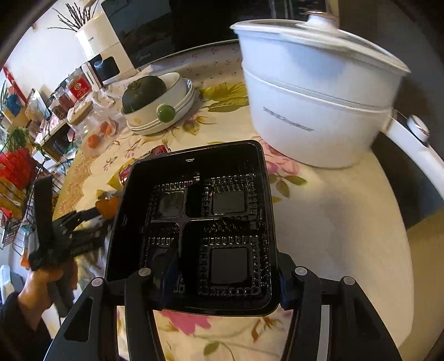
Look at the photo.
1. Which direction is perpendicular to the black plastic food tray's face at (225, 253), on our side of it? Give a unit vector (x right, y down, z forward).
x=-0.22, y=-0.54, z=-0.81
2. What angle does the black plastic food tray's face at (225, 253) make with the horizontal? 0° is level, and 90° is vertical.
1 degree
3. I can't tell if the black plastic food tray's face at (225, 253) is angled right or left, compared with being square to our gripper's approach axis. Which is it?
left
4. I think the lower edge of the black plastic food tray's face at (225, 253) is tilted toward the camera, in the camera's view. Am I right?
yes
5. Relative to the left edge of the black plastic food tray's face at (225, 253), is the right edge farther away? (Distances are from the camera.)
no
